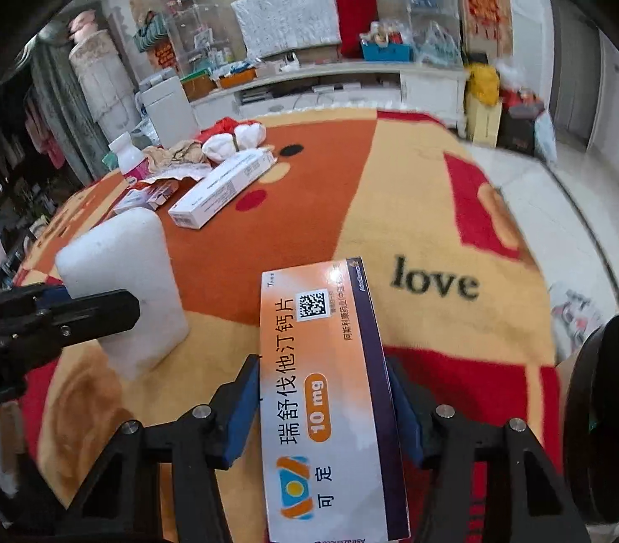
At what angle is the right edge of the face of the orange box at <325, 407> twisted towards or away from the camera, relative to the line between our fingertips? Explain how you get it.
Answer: Normal (right, down, forward): [-0.20, -0.63, -0.75]
Line between the fingertips: [1.00, 0.00, -0.03]
Result: 10° towards the camera.
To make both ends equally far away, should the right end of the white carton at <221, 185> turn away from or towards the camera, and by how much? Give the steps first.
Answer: Ends: right <268, 149>; left <177, 226>
Axis, left to right (right, down, forward): [0.48, -0.72, 0.50]
Result: Turn it 33° towards the camera.
